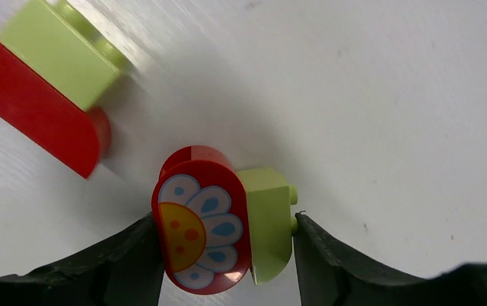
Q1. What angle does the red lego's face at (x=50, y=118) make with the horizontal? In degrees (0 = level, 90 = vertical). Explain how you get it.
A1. Normal (right, down, forward): [0.22, 0.21, -0.95]
Up: [0.26, 0.19, -0.95]
Result: 3°

